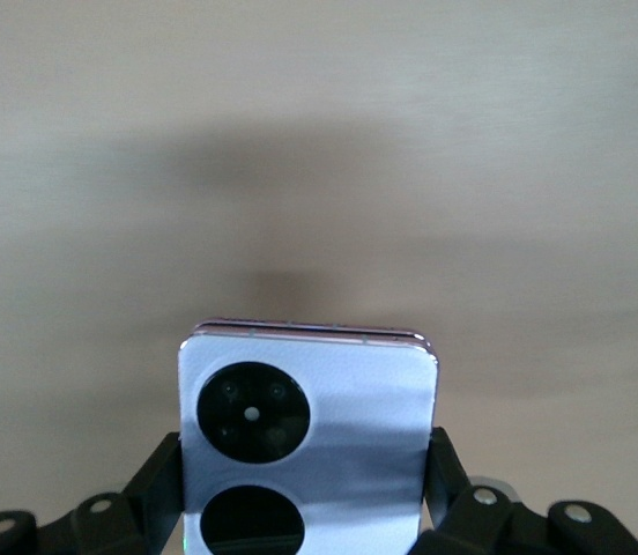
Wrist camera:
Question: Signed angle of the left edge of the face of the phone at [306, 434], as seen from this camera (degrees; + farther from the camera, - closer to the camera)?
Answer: 2

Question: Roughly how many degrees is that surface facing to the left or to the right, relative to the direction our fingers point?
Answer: 1° right

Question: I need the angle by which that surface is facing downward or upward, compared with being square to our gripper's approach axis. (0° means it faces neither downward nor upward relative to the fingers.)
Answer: 5° down

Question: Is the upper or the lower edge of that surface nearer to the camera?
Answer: upper

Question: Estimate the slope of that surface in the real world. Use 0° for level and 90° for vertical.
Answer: 7°

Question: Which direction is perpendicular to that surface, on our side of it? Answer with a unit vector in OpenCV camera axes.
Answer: [-0.01, 0.21, -0.98]

